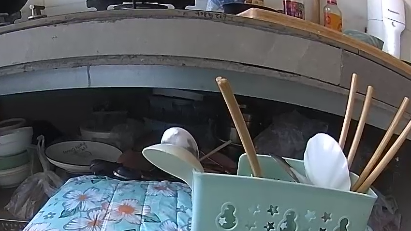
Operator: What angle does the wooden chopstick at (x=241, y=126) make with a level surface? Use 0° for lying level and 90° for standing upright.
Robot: 55°
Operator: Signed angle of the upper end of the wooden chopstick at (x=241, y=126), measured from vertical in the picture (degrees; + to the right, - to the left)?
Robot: -21
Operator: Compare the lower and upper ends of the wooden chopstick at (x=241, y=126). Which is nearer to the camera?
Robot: Upper
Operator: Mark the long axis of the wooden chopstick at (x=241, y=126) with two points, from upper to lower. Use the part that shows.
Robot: (x=219, y=76) and (x=259, y=177)
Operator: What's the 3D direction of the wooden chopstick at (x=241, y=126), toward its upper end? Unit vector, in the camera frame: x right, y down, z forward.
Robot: x=-0.37, y=-0.79, z=-0.49
